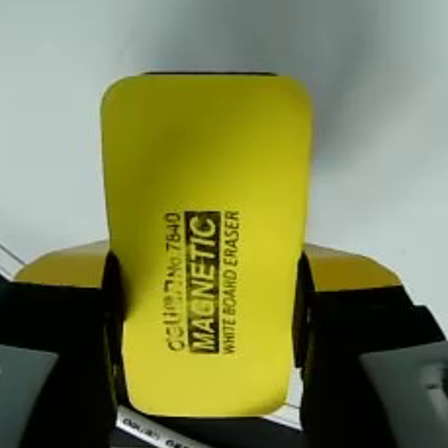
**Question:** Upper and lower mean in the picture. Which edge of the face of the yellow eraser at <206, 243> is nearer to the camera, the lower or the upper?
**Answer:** upper

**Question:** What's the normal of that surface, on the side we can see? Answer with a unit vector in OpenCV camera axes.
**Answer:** (0.01, 0.36, -0.93)

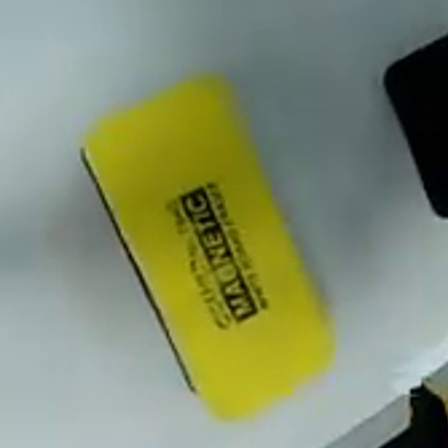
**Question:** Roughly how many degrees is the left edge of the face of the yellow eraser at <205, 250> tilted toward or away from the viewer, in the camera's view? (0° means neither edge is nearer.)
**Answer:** toward by 17 degrees

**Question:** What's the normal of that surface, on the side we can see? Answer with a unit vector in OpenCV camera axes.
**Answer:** (0.32, 0.00, -0.95)

